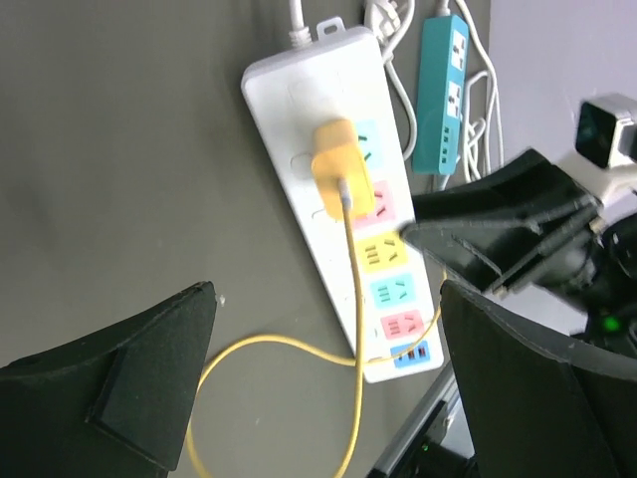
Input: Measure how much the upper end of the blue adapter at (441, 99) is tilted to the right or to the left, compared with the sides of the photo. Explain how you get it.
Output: Ends: upper (445, 15); lower (437, 174)
Result: Right by 3°
